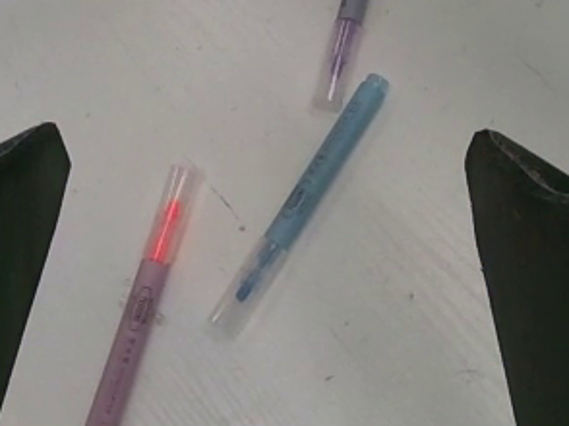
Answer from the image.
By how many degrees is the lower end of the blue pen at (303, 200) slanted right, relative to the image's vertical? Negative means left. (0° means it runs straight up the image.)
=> -33
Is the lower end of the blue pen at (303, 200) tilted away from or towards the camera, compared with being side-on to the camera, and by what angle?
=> towards by 4 degrees
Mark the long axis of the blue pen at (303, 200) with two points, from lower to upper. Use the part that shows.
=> (219, 329) and (382, 77)
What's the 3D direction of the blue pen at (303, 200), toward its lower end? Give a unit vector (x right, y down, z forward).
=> [-0.55, 0.84, -0.04]
